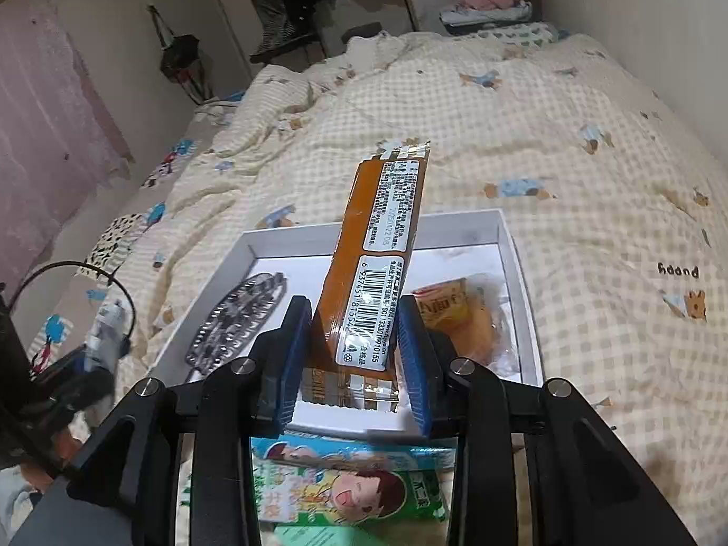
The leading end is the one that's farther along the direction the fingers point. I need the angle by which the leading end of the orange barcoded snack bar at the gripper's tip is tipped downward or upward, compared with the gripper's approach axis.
46 degrees up
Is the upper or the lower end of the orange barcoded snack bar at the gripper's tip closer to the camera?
lower
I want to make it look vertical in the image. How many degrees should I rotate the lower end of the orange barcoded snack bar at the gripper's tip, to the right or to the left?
turn it 14 degrees right
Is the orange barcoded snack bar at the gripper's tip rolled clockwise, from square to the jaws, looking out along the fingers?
yes
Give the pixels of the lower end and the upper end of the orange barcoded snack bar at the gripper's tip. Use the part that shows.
column 333, row 407 and column 400, row 137
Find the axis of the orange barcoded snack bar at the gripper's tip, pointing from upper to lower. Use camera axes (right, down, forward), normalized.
x=-0.23, y=0.91, z=-0.34
